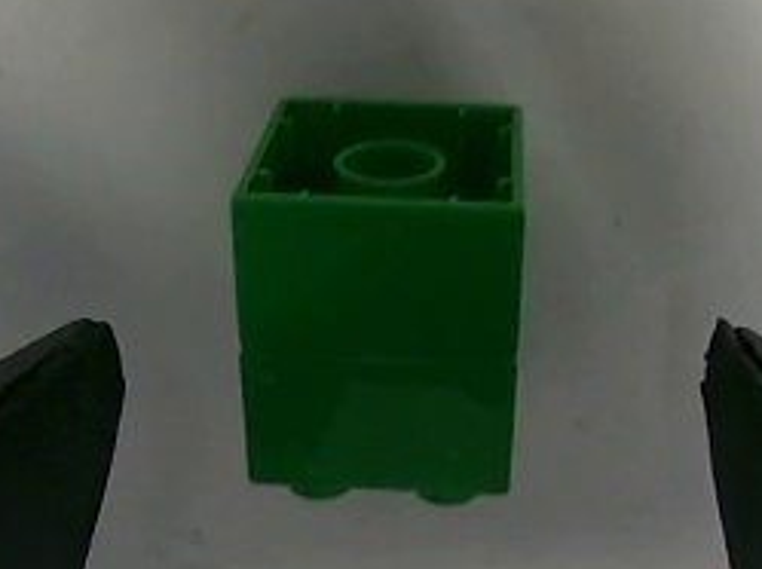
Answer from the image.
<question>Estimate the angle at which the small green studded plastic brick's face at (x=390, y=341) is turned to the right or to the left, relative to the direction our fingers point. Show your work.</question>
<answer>Normal (right, down, forward): x=-0.09, y=0.49, z=-0.87
Fingers: x=0.05, y=-0.81, z=0.59
Result: 2 deg left</answer>
